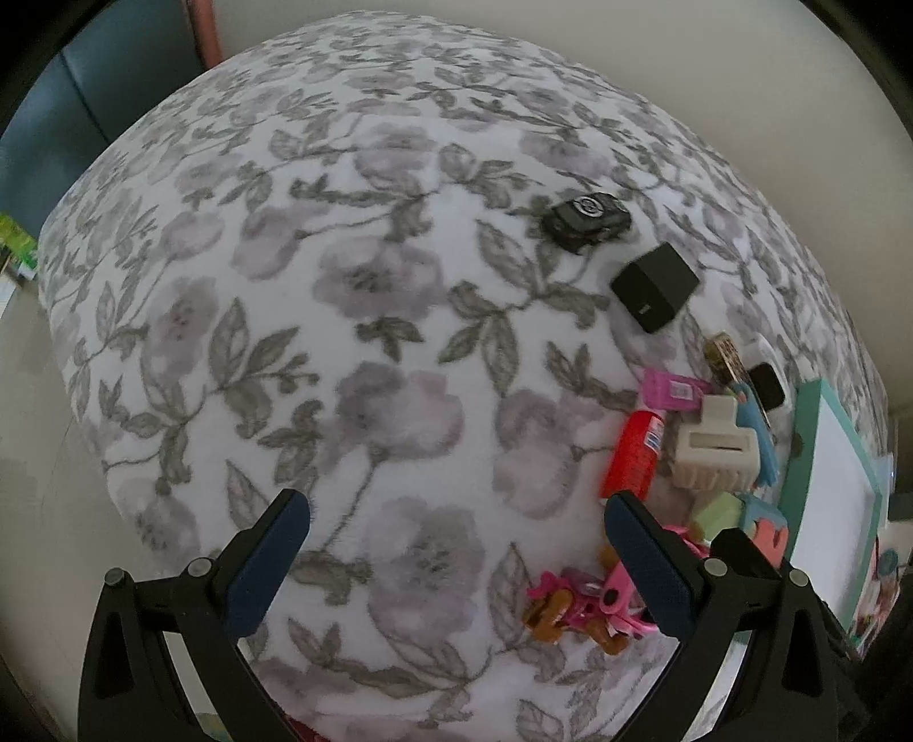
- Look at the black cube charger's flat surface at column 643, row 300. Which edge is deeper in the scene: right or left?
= Left.
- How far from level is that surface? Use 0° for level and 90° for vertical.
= 84°.
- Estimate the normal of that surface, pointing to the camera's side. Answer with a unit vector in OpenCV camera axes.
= x=-0.77, y=0.53, z=-0.36
